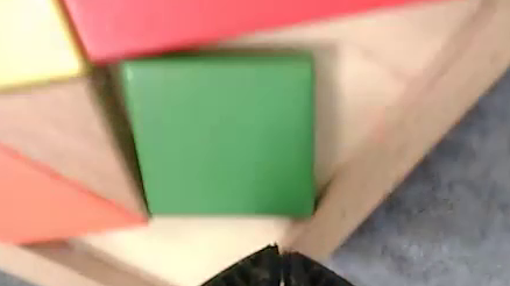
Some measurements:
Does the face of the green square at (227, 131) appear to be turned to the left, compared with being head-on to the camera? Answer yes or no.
yes
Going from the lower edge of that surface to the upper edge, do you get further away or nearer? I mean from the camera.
nearer
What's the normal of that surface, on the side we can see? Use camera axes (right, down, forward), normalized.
(-0.10, 0.48, -0.87)
